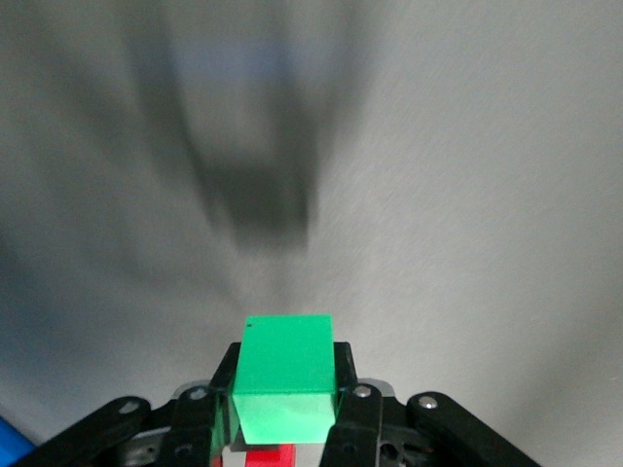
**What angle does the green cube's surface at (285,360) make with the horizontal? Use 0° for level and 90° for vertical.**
85°.

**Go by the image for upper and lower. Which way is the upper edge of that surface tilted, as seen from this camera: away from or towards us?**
Away from us.

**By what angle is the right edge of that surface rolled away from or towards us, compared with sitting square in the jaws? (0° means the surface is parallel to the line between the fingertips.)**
1° away from us.

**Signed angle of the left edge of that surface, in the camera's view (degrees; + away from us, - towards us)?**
4

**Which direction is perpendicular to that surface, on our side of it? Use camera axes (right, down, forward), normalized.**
[-0.01, -0.84, -0.54]

